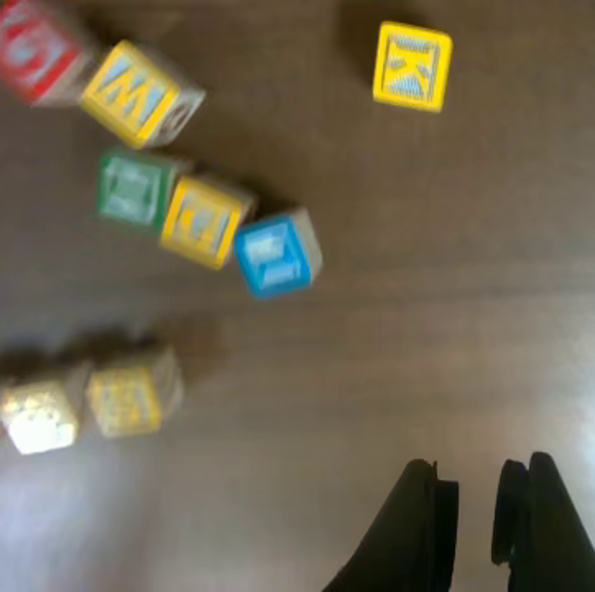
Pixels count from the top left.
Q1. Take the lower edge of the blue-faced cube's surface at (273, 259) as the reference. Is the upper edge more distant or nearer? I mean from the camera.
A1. Nearer

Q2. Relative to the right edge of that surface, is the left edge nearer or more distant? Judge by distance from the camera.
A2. More distant

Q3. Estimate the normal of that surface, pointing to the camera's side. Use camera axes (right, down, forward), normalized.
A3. x=-0.20, y=0.33, z=-0.92

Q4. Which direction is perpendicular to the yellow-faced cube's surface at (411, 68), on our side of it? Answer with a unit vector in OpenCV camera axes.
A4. x=-0.23, y=0.36, z=-0.90

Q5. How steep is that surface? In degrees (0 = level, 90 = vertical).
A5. 2°

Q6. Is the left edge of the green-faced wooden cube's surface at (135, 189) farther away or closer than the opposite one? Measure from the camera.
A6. Farther away

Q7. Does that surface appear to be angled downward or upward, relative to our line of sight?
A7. Down

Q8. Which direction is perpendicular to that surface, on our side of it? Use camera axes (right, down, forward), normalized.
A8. x=-0.20, y=0.32, z=-0.92

